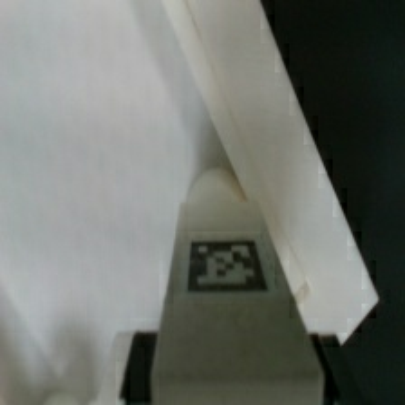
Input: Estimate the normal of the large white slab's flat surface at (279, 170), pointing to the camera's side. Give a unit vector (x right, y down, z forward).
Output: x=-0.04, y=0.30, z=-0.95
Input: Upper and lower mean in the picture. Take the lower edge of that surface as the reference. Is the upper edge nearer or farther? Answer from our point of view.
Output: Nearer
